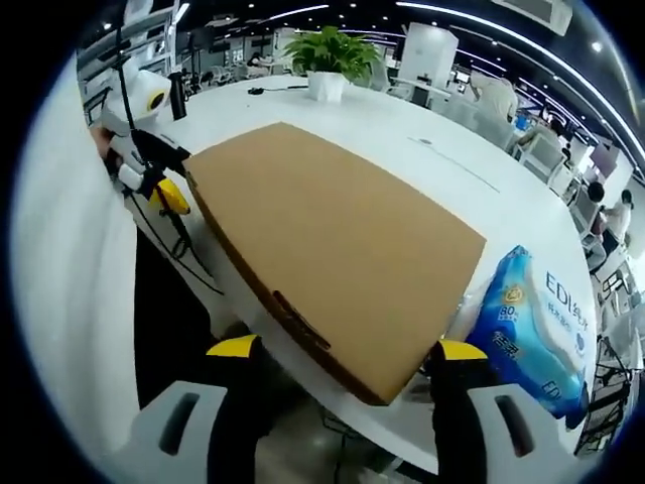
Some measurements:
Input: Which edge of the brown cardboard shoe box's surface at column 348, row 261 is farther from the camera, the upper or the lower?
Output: Upper
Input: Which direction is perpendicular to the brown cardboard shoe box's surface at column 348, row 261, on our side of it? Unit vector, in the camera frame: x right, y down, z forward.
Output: x=0.04, y=-0.64, z=-0.77
